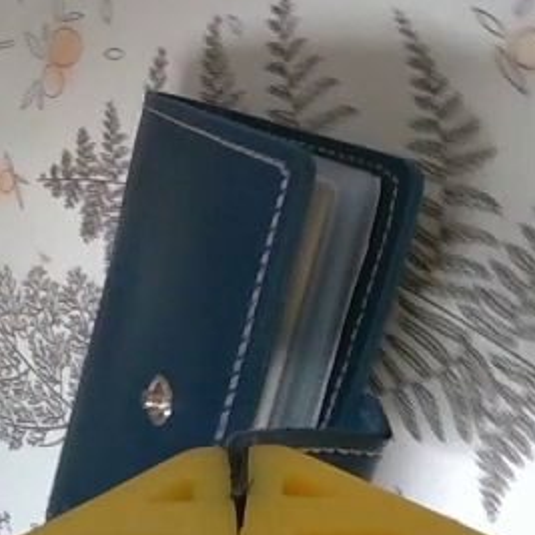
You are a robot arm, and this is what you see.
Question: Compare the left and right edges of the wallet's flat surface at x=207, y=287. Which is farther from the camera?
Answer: the left edge

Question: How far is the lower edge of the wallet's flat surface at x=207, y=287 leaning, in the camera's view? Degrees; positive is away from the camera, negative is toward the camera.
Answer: -5

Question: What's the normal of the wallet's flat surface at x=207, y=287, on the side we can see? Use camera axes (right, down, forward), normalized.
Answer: x=-0.81, y=-0.05, z=-0.58

